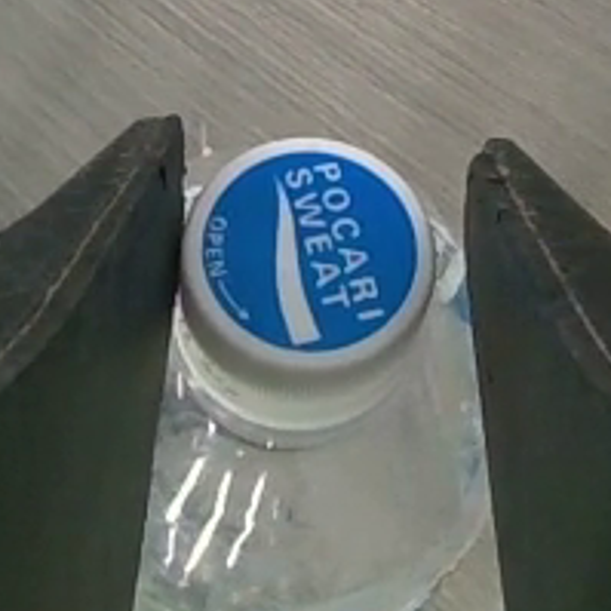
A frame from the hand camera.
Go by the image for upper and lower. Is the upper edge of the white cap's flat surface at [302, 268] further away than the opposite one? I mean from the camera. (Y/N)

Y

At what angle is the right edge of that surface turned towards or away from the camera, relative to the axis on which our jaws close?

Away by 4 degrees

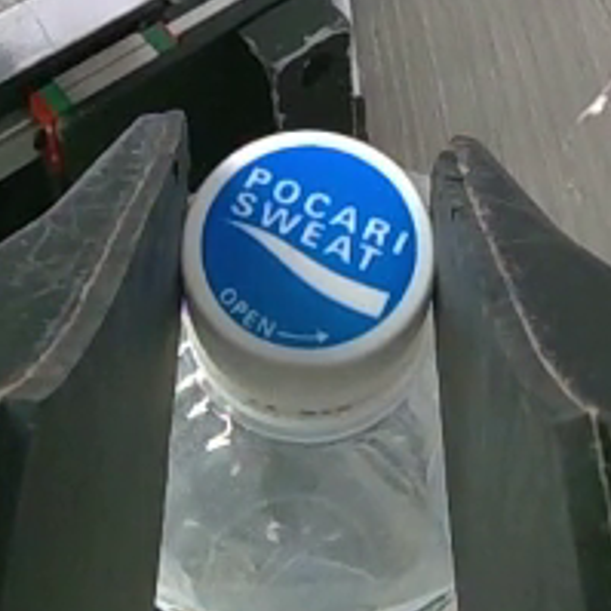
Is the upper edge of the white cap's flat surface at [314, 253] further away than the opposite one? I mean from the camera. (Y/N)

Y

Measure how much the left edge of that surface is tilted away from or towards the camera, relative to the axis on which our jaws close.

Towards by 3 degrees

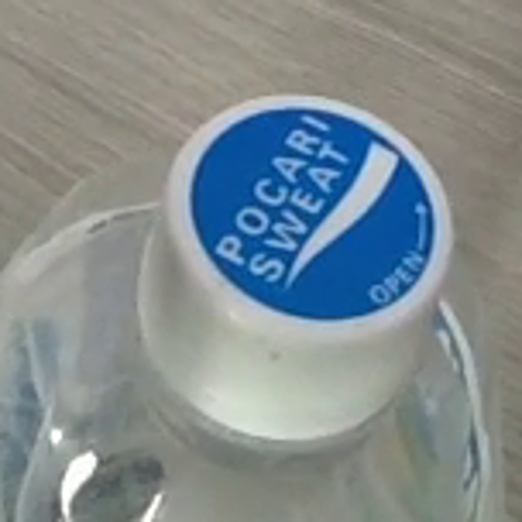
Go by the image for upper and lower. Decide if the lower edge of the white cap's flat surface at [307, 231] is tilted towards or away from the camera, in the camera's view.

Towards

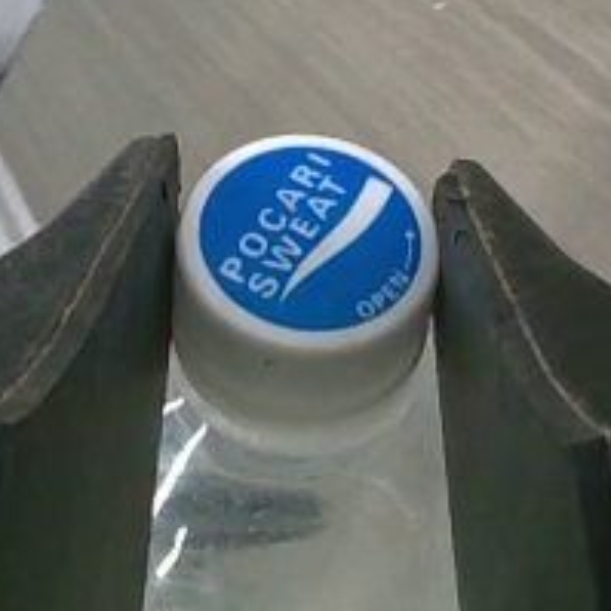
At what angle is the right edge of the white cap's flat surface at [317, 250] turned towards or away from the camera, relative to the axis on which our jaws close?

Away by 2 degrees

